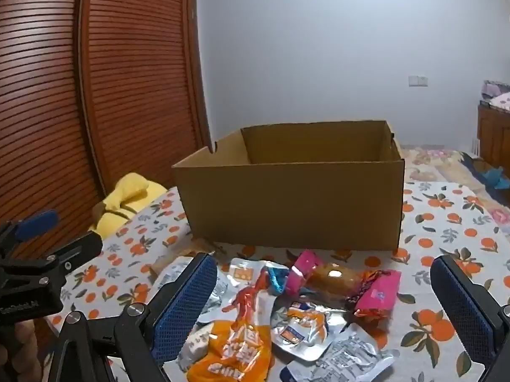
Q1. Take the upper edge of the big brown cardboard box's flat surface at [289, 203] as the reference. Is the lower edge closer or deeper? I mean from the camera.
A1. Deeper

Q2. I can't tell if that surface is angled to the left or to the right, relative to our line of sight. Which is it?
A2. Left

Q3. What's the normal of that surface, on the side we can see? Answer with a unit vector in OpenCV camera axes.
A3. (-0.36, 0.48, -0.80)

